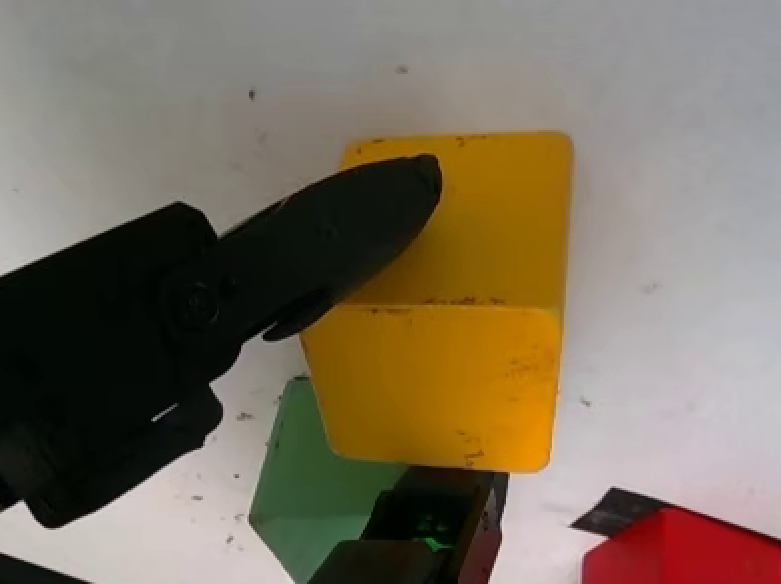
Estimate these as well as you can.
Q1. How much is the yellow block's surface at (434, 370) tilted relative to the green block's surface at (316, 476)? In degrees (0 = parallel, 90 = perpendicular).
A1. 82°

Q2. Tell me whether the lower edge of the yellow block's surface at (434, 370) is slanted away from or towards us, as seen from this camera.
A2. away

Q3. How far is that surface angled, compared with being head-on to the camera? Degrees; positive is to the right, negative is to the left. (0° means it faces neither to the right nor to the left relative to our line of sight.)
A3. -12

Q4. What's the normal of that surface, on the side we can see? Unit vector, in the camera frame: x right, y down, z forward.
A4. (-0.18, 0.62, -0.76)

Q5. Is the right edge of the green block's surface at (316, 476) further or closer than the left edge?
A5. closer

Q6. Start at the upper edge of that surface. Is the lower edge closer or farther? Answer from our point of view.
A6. closer

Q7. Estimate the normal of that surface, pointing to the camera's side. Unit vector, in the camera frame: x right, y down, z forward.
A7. (-0.43, -0.65, -0.62)

